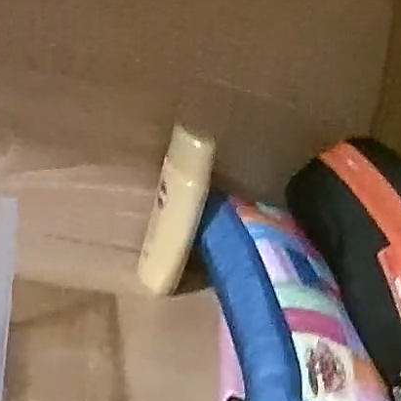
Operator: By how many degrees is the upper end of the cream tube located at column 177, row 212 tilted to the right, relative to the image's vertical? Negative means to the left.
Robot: 15
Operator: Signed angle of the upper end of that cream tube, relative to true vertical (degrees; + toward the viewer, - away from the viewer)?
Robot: 1
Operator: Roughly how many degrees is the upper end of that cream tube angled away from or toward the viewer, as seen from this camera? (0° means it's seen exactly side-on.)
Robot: Toward the viewer by 24 degrees
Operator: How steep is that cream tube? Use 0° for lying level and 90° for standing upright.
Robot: 89 degrees
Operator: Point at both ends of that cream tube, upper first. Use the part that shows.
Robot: column 197, row 131 and column 153, row 292
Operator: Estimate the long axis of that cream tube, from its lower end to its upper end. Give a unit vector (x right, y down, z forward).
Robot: [0.30, -0.88, -0.38]
